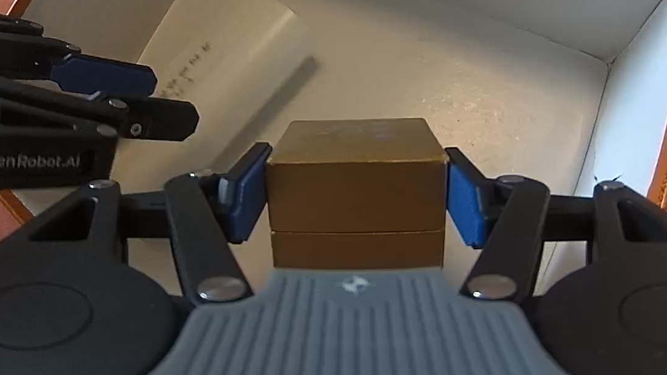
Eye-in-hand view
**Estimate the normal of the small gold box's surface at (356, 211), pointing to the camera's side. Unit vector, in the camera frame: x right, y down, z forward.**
x=-0.05, y=0.39, z=-0.92

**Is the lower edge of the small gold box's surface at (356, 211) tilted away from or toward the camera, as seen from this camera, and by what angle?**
26 degrees away.

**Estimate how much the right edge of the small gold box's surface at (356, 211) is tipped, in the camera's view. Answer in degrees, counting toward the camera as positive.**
0

